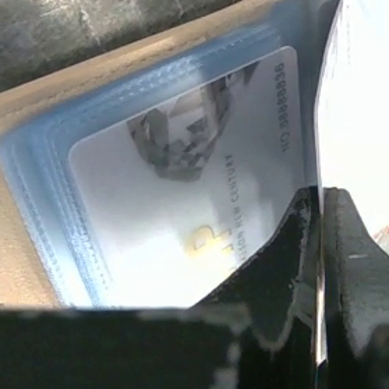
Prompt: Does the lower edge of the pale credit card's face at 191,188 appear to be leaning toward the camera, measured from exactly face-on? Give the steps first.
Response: Normal (right, down, forward): (0.55, 0.47, -0.69)
Result: No.

